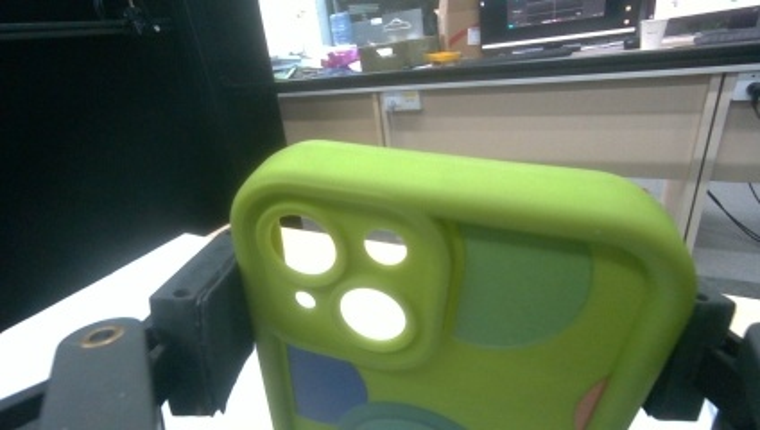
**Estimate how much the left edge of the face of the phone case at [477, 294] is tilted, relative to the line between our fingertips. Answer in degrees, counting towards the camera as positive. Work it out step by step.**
Normal (right, down, forward): x=-0.23, y=0.43, z=-0.88
Line between the fingertips: x=1.00, y=0.01, z=0.01
Result: -14

